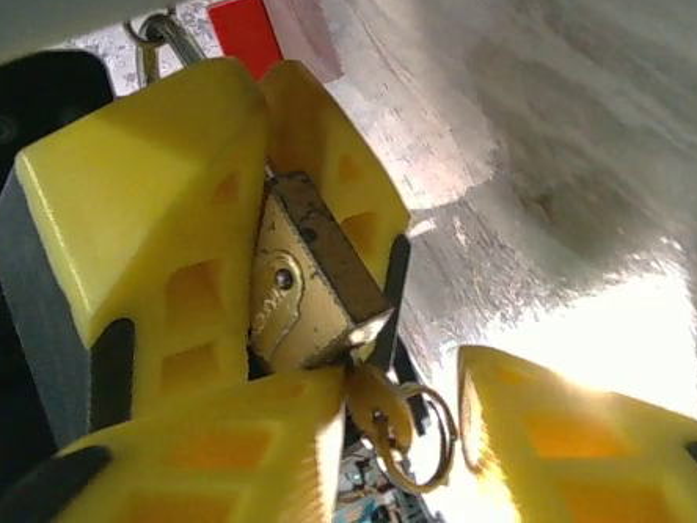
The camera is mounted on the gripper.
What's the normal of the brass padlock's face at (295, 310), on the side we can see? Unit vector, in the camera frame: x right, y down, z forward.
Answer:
x=-0.67, y=0.28, z=-0.68
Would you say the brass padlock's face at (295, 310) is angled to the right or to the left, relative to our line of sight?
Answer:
To the left.
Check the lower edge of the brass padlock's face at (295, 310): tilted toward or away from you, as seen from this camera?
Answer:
Away from me.
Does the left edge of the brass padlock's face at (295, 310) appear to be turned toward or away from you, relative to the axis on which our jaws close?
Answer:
Away from me.
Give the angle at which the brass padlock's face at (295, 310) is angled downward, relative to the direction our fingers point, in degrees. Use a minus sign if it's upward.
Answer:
-15
